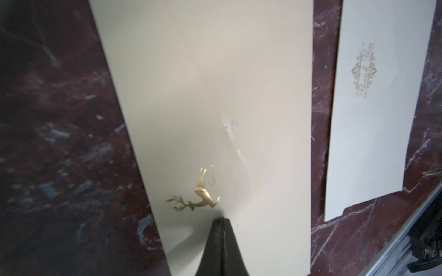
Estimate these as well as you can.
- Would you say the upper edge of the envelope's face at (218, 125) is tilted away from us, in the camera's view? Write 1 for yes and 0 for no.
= 0
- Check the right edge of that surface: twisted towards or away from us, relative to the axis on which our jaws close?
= Away
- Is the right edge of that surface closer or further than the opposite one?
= Further
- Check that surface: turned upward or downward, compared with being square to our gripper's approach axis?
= Up
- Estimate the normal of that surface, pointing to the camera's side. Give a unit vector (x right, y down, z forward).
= x=0.33, y=0.20, z=-0.92
